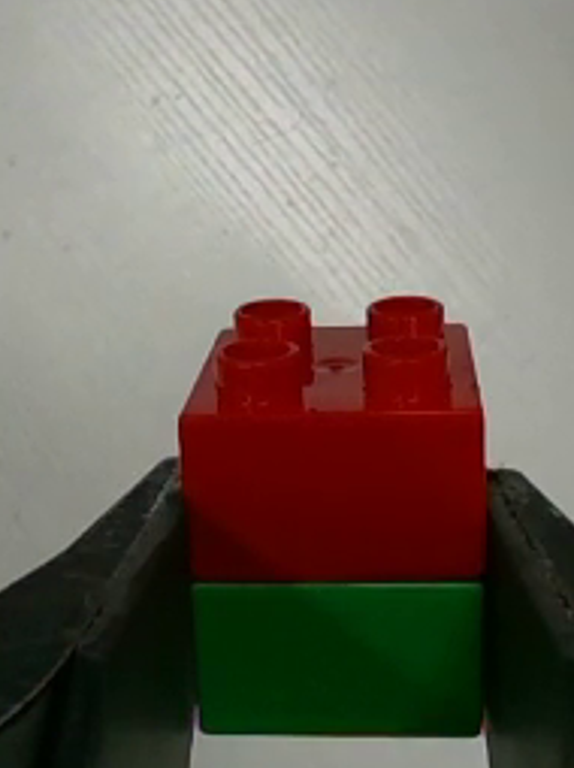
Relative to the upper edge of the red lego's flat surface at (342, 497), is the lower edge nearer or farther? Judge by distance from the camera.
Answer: farther
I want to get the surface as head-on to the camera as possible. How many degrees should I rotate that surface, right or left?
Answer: turn it right by 3 degrees
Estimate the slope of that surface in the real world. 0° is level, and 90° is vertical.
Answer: 31 degrees
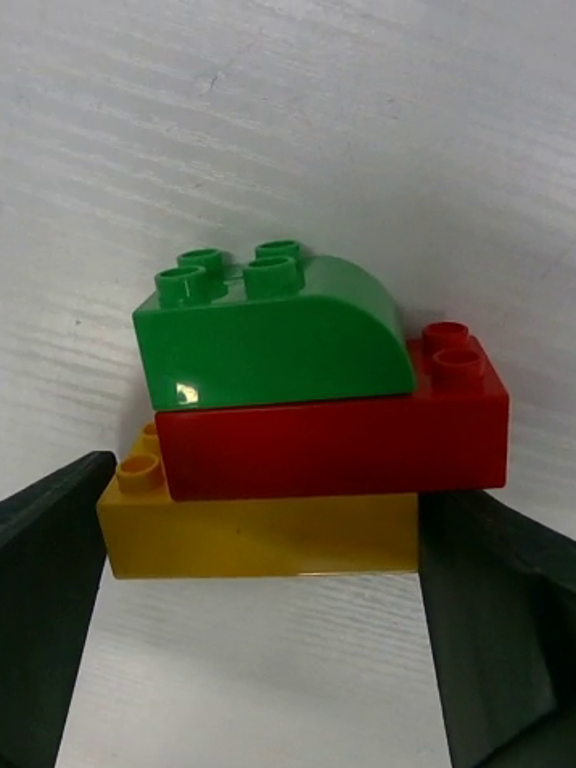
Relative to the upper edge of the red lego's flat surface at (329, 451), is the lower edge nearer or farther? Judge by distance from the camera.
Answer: farther
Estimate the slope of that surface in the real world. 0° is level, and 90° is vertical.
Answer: 2 degrees
